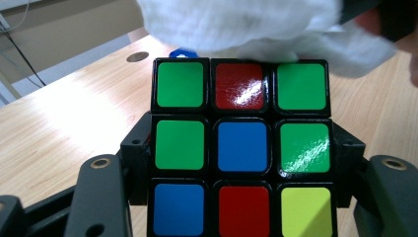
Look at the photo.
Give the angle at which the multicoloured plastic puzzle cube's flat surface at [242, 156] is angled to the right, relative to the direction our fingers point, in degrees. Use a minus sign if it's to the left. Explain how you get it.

Normal (right, down, forward): (-0.05, -0.08, -1.00)
Fingers: (0.00, -0.30, 0.95)
Result: -3

